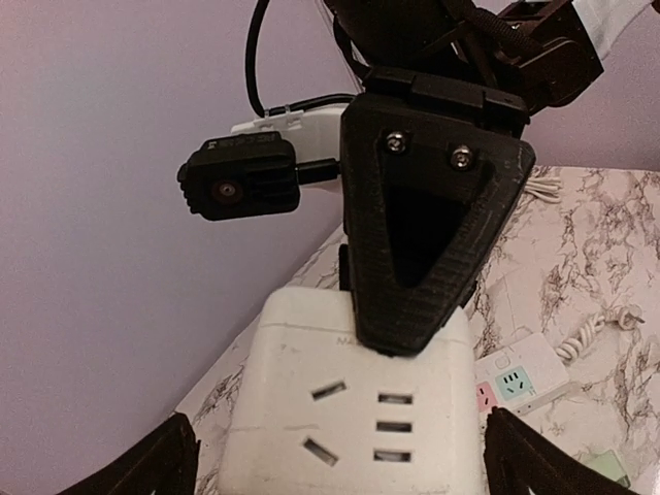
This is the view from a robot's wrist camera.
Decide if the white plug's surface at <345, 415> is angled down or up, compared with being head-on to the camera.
up
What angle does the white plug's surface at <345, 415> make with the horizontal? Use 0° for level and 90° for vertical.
27 degrees
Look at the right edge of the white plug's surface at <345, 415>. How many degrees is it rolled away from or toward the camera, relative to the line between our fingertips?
0 degrees
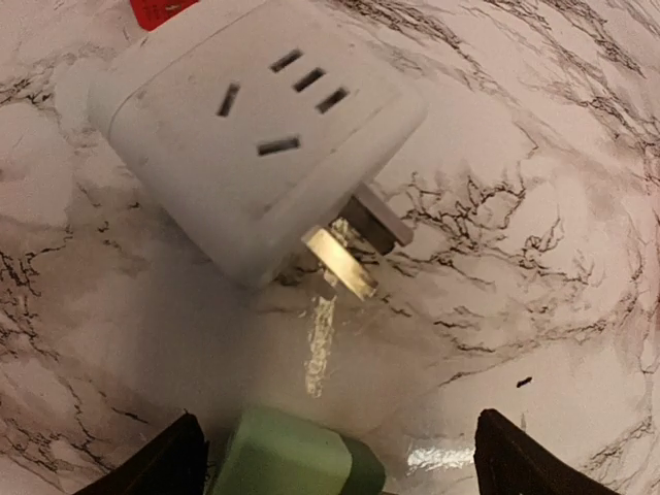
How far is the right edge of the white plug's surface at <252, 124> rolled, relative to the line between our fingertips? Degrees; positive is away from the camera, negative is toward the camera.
11
